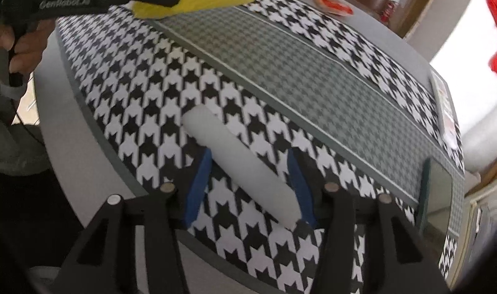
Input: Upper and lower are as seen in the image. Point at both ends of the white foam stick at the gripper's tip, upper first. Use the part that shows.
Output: <190, 109> and <300, 220>
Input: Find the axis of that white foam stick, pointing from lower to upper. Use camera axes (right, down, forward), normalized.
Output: x=-0.69, y=-0.70, z=0.14
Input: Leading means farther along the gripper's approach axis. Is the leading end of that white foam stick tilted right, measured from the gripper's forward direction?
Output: No.
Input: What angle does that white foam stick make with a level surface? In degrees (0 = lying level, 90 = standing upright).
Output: 1 degree.
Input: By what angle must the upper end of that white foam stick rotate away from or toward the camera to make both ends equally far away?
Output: Turn it toward the camera by 6 degrees.
